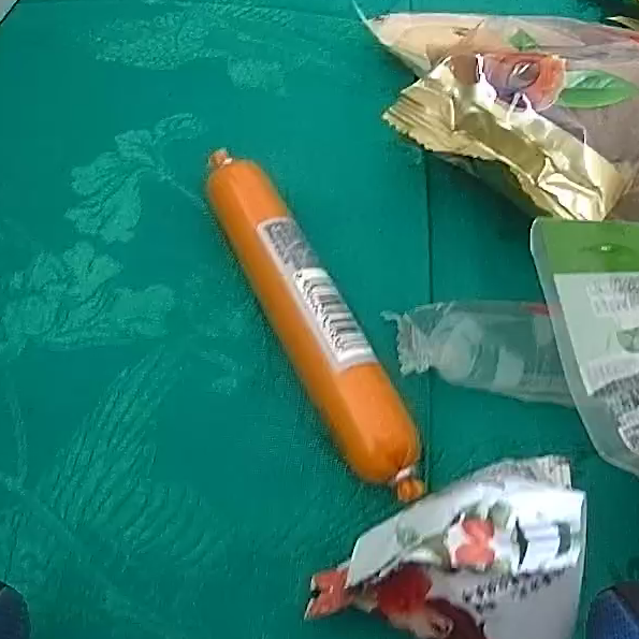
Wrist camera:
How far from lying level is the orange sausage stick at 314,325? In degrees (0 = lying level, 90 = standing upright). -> 1°
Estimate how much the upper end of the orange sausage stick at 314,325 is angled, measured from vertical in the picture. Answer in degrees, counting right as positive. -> -29
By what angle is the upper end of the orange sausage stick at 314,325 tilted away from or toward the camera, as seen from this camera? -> Away by 28°
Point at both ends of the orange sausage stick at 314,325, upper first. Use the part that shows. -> 216,151 and 409,501
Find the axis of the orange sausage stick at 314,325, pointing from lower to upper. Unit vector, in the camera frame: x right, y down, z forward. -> (-0.44, -0.79, 0.43)
